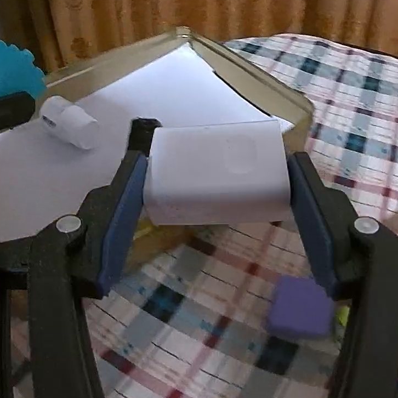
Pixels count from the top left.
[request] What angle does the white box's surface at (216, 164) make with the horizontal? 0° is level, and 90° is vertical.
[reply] 10°
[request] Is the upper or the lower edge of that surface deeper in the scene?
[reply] the upper edge
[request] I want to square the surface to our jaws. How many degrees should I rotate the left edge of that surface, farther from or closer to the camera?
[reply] turn it 6° closer to the camera
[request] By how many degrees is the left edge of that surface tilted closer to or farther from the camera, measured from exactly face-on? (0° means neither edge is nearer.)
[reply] 7° farther from the camera
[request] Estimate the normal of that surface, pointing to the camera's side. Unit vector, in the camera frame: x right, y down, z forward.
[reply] [-0.14, -0.44, -0.89]
